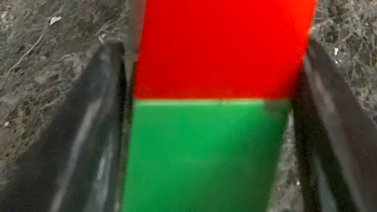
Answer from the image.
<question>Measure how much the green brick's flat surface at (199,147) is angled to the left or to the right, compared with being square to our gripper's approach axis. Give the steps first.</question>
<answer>Normal (right, down, forward): x=0.08, y=0.72, z=-0.69
Fingers: x=0.02, y=-0.86, z=0.51
Result: right by 6°</answer>
